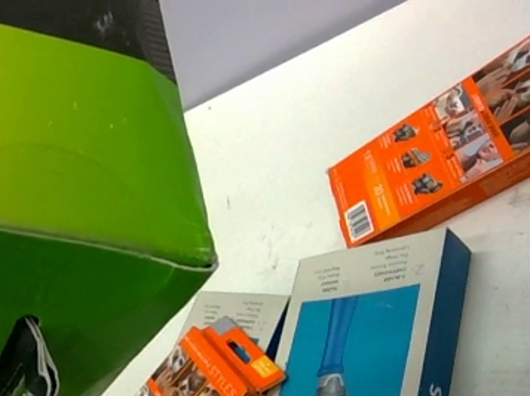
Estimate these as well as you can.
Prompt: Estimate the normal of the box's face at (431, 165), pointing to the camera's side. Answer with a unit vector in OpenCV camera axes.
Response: x=-0.62, y=-0.54, z=-0.57

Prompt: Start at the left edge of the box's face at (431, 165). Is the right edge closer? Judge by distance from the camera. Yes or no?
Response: Yes

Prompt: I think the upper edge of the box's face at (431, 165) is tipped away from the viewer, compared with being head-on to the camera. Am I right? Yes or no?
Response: Yes

